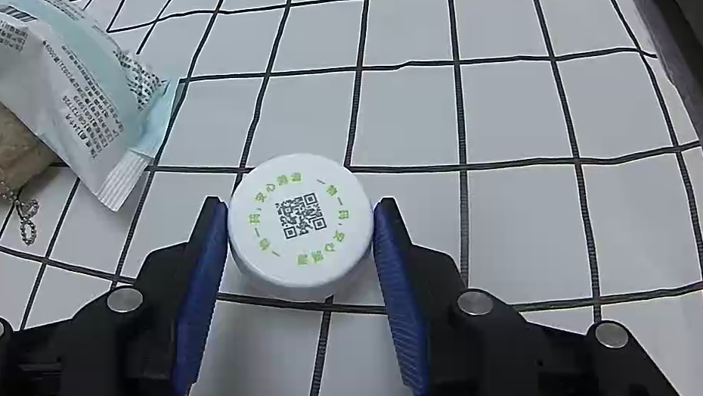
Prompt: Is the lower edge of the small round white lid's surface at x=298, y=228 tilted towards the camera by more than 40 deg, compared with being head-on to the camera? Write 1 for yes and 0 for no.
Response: 0

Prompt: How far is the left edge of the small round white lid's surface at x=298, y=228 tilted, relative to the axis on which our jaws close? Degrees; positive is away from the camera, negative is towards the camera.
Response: -1

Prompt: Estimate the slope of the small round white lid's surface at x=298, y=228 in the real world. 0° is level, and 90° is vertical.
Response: 18 deg

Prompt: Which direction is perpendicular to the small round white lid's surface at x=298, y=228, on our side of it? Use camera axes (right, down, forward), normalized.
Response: x=0.12, y=-0.38, z=-0.92

